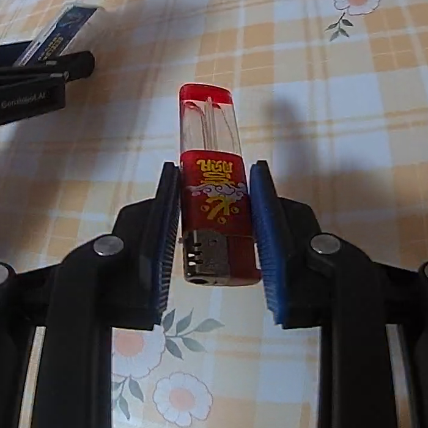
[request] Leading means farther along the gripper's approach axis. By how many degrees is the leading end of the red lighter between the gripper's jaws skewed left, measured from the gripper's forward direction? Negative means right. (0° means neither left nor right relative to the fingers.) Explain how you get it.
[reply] Ends: upper (205,82); lower (223,287)
Axis, lower to upper (right, down, forward): x=-0.07, y=-0.84, z=0.53
Fingers: x=0.00, y=-0.57, z=0.82
Result: 4
